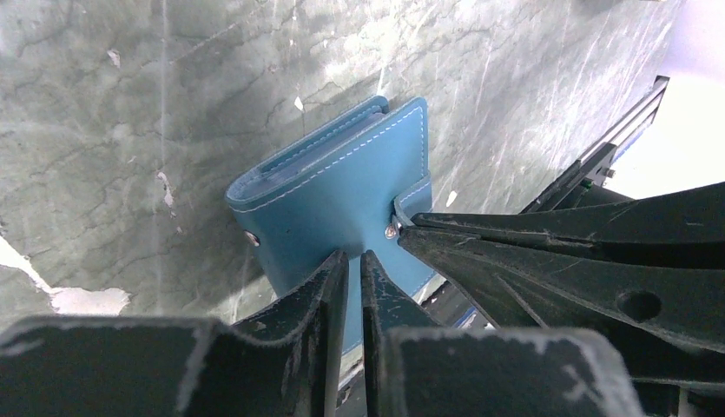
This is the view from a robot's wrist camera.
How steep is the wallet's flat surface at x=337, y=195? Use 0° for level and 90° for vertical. 4 degrees.
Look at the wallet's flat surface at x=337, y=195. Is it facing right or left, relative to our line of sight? Right.
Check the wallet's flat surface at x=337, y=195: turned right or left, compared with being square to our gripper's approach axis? Right.
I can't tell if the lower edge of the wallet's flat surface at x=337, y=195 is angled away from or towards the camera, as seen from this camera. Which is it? Away.
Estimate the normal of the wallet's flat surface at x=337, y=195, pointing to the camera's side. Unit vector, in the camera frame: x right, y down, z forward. [0.62, 0.43, -0.65]
